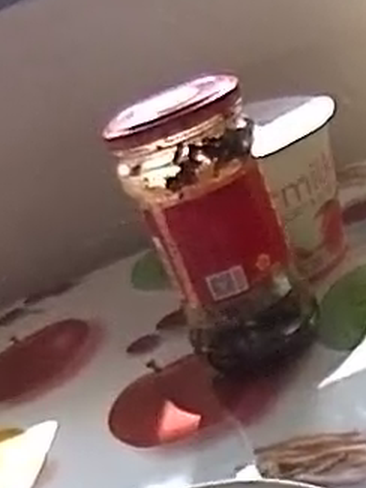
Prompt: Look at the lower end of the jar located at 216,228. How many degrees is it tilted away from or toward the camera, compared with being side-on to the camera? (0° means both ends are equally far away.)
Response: 20 degrees away from the camera

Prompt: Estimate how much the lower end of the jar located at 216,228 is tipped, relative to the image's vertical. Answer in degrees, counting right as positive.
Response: 21

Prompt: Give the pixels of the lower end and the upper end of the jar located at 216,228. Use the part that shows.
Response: 271,365 and 164,90

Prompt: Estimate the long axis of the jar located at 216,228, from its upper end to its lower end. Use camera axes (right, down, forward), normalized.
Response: [0.37, 0.87, 0.33]

